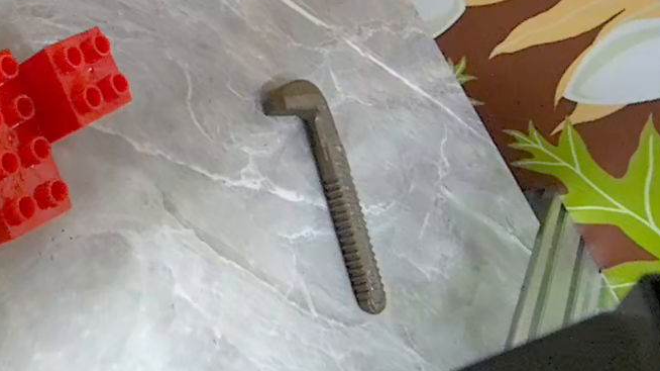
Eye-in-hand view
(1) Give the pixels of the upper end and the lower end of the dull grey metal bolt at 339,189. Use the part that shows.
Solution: 305,76 and 376,313
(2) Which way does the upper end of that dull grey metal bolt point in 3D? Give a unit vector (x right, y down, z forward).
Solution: [-0.26, -0.97, -0.01]
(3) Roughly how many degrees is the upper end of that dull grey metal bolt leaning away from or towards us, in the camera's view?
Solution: 1 degree towards us
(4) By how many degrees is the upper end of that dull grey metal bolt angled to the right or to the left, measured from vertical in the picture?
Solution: 17 degrees to the left
